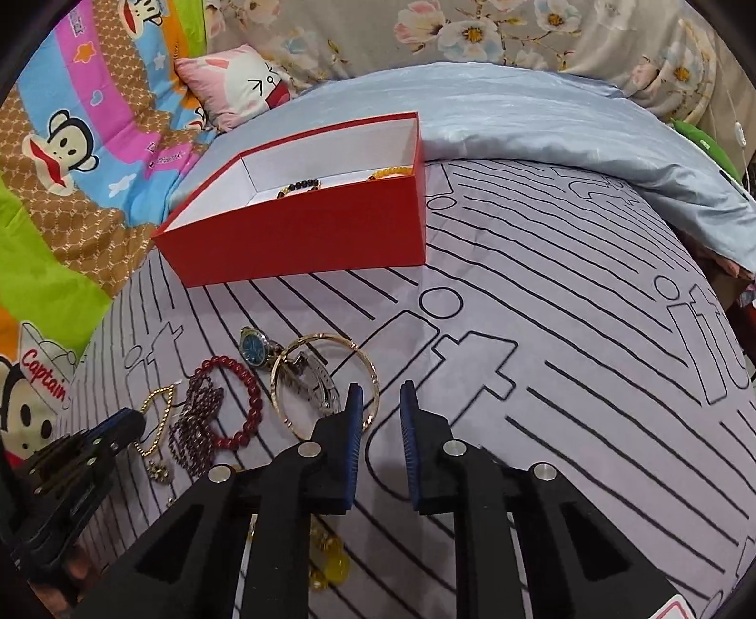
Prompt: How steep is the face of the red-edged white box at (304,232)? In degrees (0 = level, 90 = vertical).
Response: 89°

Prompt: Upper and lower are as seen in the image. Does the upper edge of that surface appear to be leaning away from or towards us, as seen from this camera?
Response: towards

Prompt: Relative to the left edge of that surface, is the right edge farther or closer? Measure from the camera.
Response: closer

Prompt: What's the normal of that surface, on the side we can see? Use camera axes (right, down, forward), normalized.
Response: [-0.11, 0.78, -0.61]

